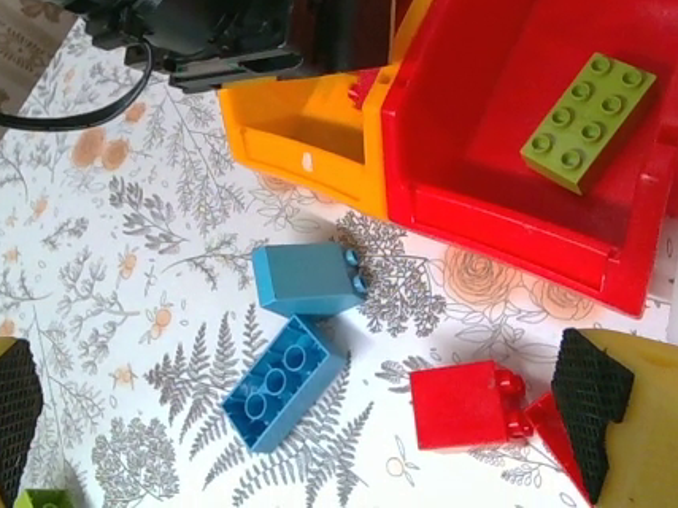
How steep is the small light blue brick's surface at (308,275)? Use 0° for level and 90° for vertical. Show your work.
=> Normal (right, down, forward): x=0.34, y=-0.48, z=-0.81
Up: x=-0.47, y=-0.28, z=-0.84
Result: 49 degrees
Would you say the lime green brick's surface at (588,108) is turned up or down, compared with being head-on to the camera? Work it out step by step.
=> Normal (right, down, forward): x=-0.45, y=-0.28, z=-0.85
Result: up
